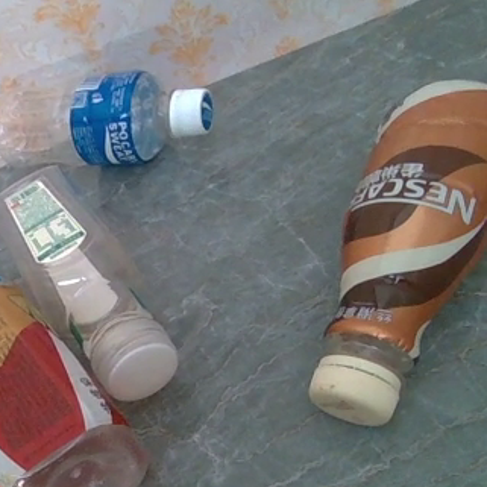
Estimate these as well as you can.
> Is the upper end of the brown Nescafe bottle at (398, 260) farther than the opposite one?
Yes.
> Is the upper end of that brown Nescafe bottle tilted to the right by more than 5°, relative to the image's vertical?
Yes.
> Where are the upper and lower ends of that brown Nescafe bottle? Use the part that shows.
(453, 80) and (349, 422)
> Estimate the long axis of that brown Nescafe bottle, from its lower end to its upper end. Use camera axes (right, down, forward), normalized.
[0.28, -0.89, 0.36]
